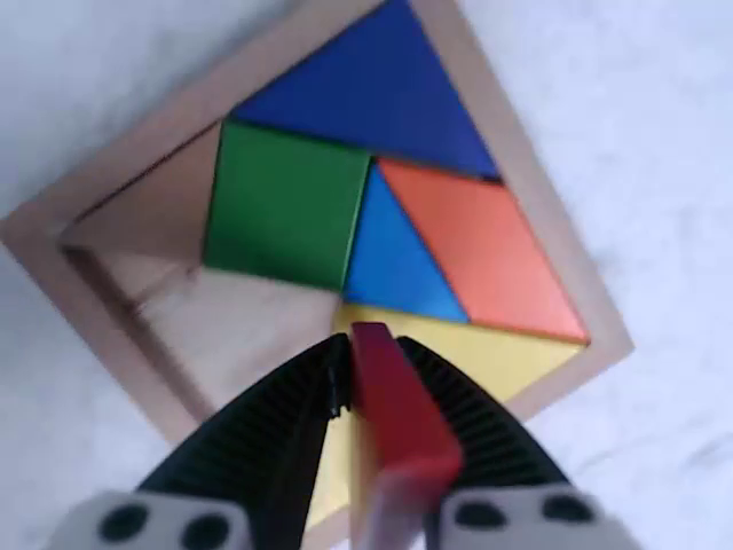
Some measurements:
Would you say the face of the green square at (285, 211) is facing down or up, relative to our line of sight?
down

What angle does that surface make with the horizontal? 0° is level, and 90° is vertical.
2°

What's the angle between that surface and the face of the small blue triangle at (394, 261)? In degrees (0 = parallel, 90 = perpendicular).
1°

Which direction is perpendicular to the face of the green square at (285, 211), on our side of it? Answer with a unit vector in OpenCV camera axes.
x=0.13, y=0.26, z=-0.96

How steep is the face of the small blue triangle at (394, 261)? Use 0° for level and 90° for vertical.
2°

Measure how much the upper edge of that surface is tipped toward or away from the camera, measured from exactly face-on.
toward the camera by 14°

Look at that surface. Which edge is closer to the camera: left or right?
the left edge

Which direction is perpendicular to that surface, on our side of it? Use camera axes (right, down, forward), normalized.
x=0.16, y=0.26, z=-0.95

